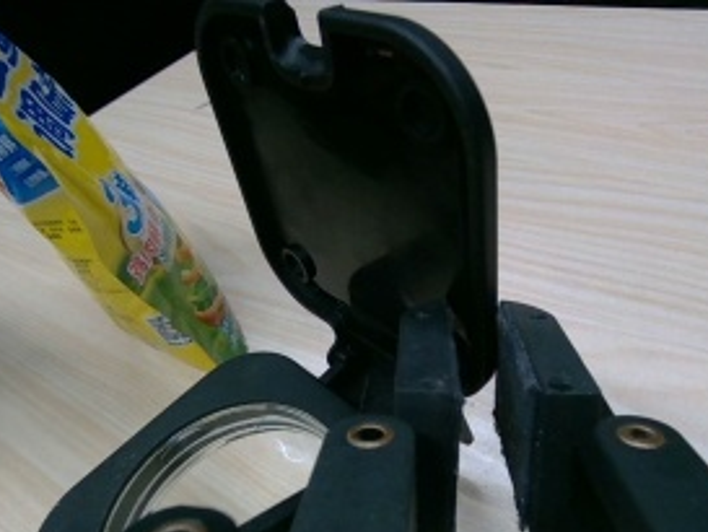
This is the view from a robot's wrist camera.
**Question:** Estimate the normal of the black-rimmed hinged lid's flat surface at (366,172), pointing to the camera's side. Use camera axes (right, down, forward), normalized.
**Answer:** (-0.68, 0.49, -0.55)

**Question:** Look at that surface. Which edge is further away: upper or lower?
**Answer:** the lower edge

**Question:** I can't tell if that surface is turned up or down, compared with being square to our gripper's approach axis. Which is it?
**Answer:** down

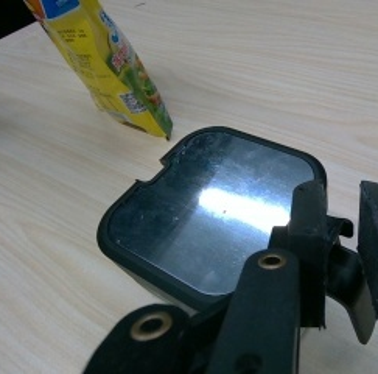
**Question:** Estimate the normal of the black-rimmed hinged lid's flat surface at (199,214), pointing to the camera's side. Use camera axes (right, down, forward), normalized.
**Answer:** (-0.33, -0.62, -0.71)

